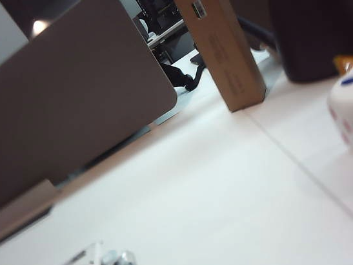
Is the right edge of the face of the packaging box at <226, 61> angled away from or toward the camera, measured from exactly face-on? Toward.
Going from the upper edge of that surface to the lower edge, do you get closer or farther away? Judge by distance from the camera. Farther away.
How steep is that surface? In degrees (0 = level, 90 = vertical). 90 degrees.
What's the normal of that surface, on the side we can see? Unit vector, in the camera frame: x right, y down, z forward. x=-0.30, y=0.54, z=-0.79
